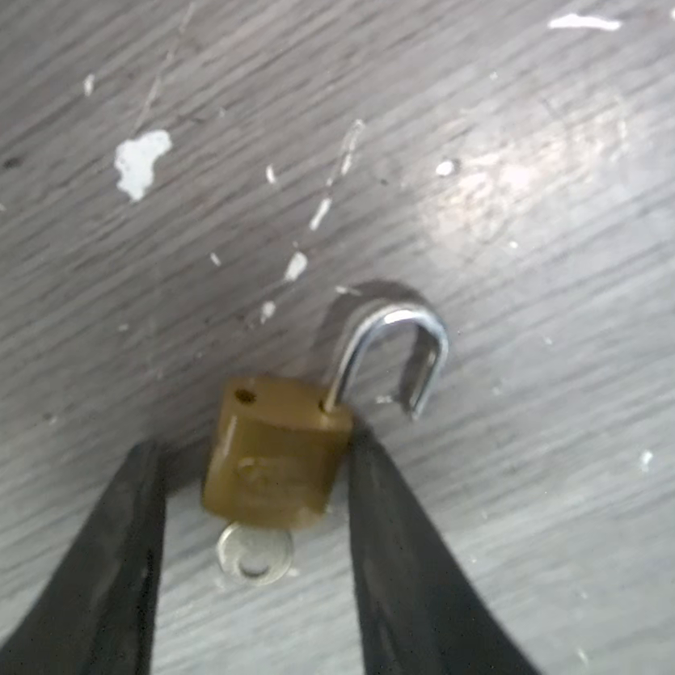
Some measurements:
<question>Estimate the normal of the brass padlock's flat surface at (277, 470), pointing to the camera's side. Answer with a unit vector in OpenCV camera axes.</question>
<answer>(0.19, 0.52, -0.83)</answer>
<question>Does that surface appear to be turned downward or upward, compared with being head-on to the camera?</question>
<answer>Down</answer>
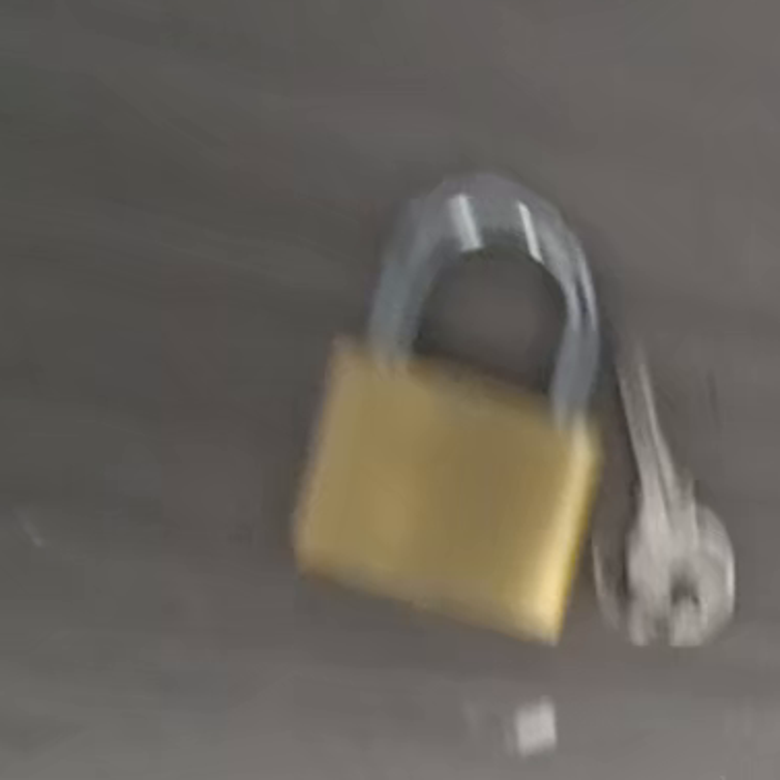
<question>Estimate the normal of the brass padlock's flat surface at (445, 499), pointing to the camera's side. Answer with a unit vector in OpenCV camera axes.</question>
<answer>(-0.04, -0.15, -0.99)</answer>
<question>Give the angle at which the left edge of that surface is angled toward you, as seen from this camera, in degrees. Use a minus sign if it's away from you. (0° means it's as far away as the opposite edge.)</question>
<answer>-1</answer>
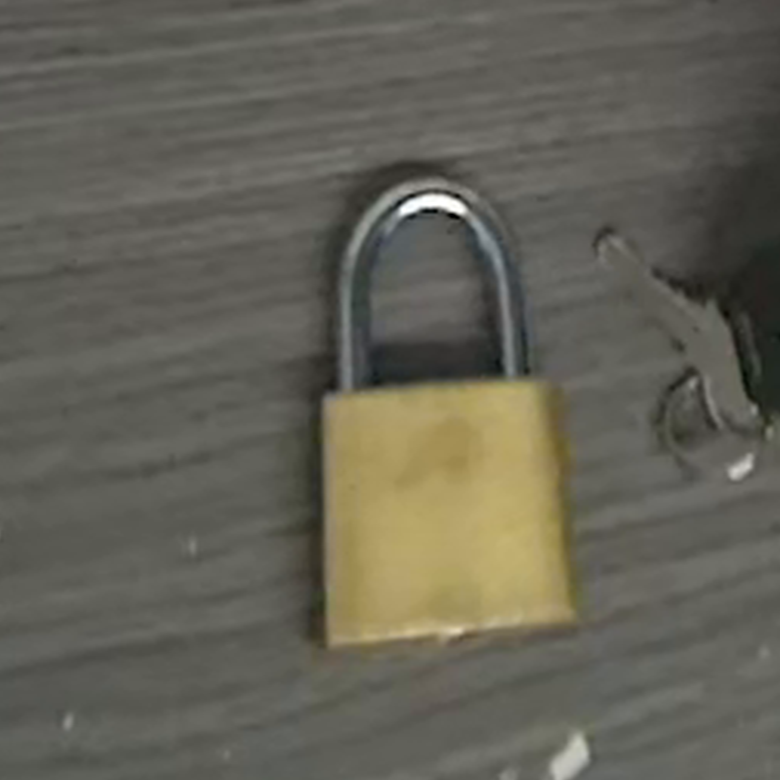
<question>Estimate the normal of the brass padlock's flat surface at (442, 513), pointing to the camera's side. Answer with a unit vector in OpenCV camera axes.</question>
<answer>(0.21, -0.13, -0.97)</answer>
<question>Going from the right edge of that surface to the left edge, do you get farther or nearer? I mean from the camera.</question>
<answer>Nearer</answer>
